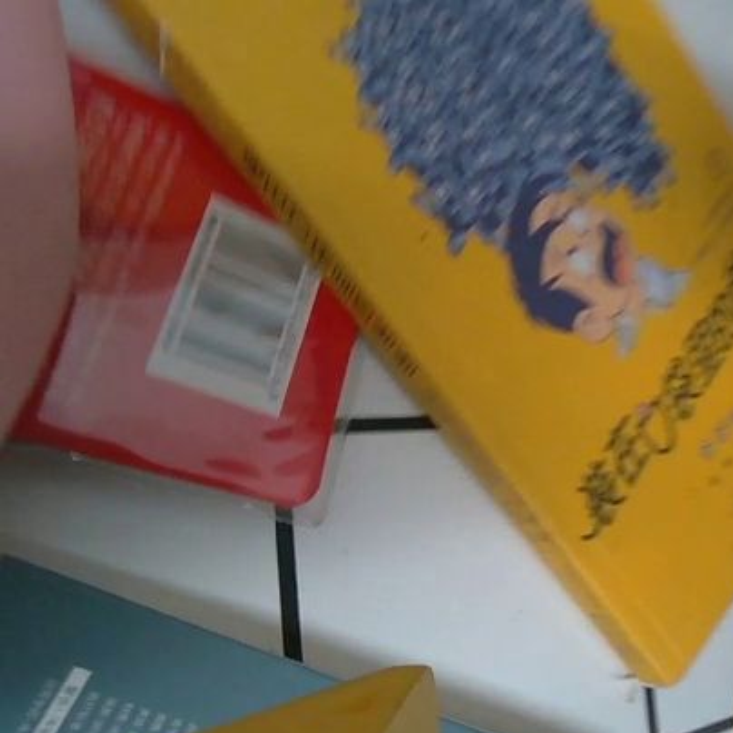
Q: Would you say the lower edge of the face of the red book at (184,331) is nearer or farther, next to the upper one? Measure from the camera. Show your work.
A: Normal (right, down, forward): (0.32, -0.20, -0.93)
Result: nearer
